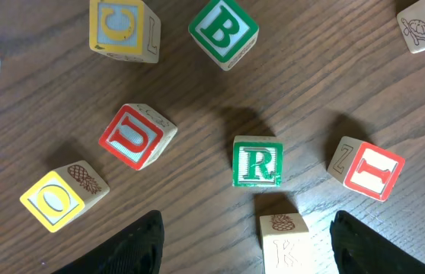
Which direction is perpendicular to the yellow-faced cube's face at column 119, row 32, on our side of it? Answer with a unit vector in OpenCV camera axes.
(0.00, 0.22, -0.98)
